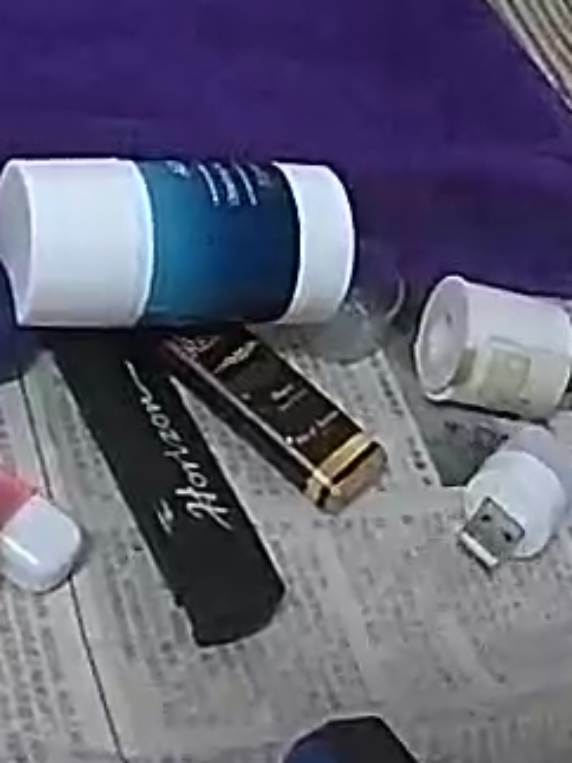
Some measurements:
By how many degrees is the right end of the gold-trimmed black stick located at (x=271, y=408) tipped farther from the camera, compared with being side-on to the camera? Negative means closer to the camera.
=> -11
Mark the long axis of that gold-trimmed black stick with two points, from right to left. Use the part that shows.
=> (x=366, y=491) and (x=174, y=327)
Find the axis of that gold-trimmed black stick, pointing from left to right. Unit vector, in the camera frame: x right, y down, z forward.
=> x=0.76, y=0.62, z=-0.19
